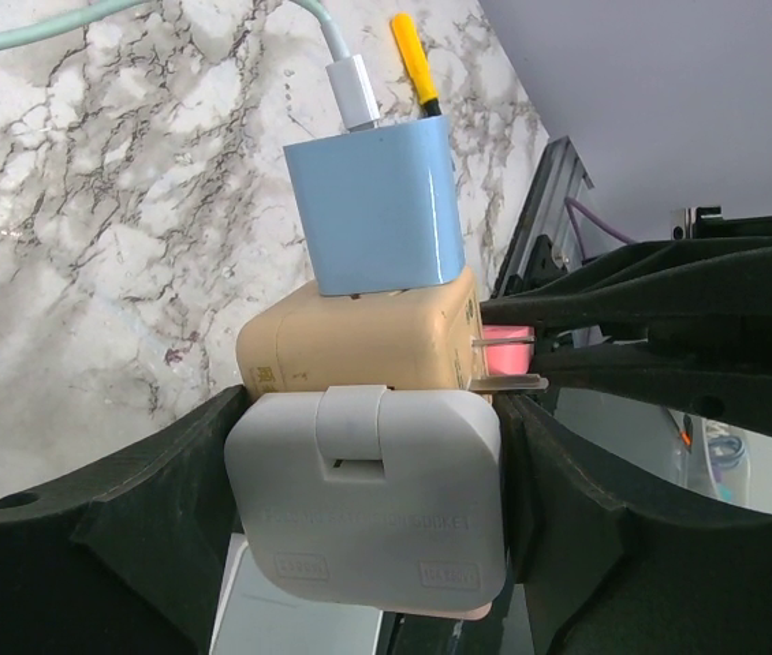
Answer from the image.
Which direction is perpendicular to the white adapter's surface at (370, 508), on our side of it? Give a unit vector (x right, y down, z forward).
x=-0.25, y=0.30, z=-0.92

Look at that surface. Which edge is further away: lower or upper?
The lower edge

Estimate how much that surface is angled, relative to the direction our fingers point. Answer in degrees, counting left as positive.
15

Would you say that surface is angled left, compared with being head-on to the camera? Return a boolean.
True

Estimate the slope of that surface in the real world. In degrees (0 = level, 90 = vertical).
68°

